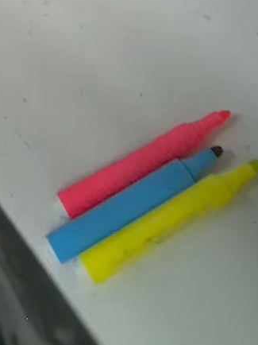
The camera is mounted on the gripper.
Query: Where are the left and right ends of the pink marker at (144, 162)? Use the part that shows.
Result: (63, 207) and (230, 113)
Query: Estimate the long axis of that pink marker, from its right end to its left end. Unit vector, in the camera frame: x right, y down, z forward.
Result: [-0.84, 0.51, -0.18]
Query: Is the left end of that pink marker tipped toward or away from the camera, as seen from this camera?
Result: Toward.
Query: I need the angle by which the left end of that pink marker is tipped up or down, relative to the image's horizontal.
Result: 29° down.
